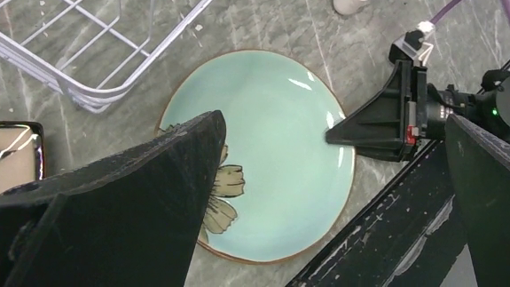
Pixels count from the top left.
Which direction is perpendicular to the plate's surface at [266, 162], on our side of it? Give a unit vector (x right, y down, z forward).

(0.34, -0.21, -0.92)

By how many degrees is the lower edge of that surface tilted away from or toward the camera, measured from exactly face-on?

11 deg toward

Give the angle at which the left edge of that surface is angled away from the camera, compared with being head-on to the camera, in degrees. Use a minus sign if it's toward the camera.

-22

